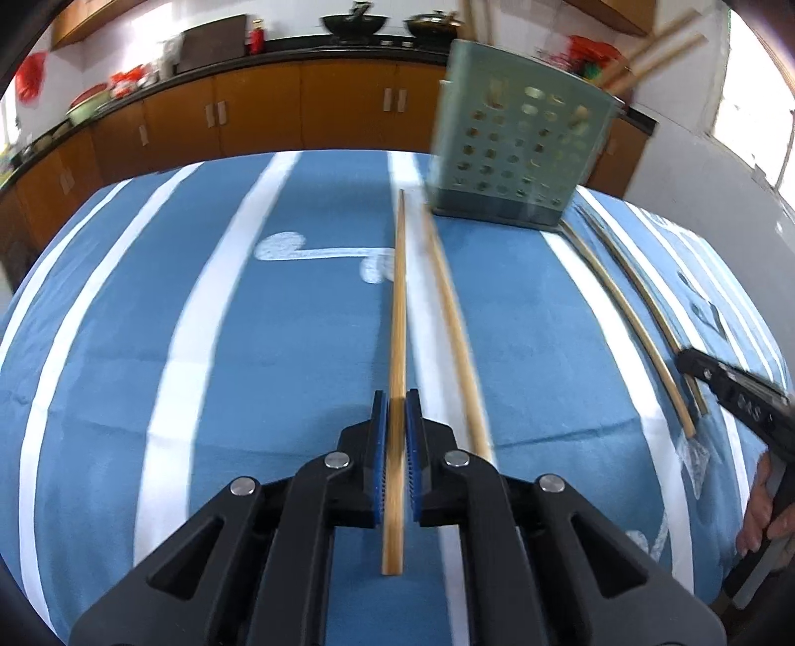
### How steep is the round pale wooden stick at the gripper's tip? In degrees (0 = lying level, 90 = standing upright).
0°.

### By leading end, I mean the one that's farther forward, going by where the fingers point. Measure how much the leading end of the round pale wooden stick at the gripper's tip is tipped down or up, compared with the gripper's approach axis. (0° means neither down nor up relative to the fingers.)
36° up.

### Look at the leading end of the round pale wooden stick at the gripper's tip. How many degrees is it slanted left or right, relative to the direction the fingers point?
1° right.

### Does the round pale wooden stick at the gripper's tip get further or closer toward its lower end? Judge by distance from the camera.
Closer.

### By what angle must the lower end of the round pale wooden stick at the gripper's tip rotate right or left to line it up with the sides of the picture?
Turn it 1° right.

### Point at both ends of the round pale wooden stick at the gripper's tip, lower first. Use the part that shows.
(393, 575) and (400, 190)

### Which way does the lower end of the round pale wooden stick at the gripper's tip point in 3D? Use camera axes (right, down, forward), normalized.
x=-0.02, y=0.78, z=-0.62

